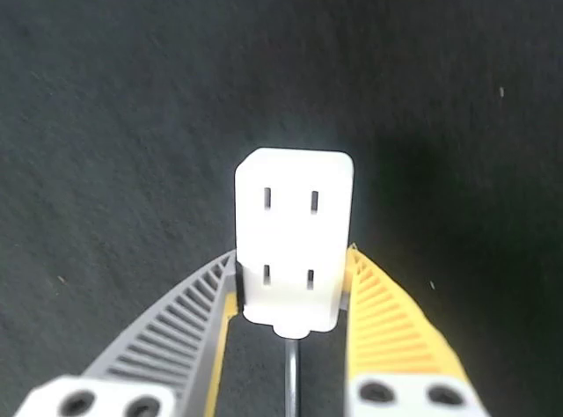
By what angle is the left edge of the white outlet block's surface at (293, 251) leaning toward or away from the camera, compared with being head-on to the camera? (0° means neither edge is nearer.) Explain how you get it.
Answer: Normal (right, down, forward): x=-0.20, y=0.26, z=-0.94
Result: 11° away.
